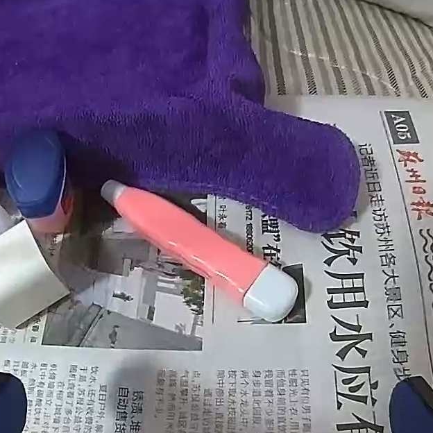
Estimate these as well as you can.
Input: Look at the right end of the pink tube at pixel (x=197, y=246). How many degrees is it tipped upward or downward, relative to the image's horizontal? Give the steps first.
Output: Ends: right (x=291, y=309); left (x=104, y=184)
Result: Down by 34 degrees.
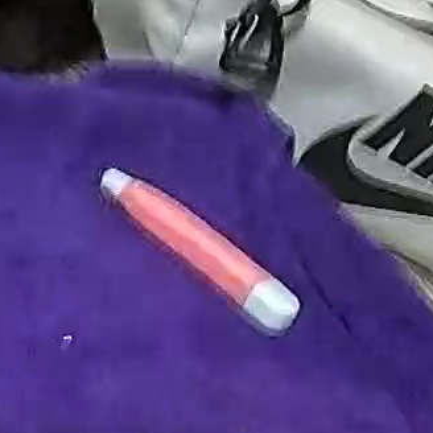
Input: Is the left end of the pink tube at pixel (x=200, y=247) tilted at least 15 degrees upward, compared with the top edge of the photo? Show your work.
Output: Ends: left (x=104, y=175); right (x=291, y=325)
Result: Yes.
